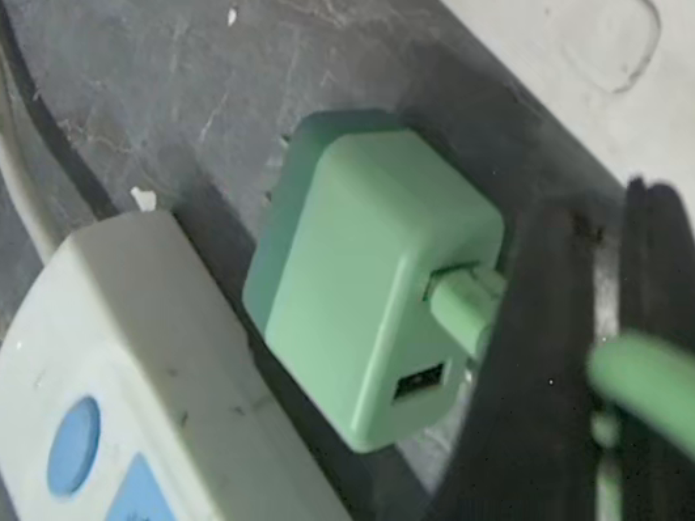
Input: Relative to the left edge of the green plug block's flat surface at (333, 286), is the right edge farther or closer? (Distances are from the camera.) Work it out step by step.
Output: Normal (right, down, forward): (-0.75, 0.13, -0.65)
Result: Closer.
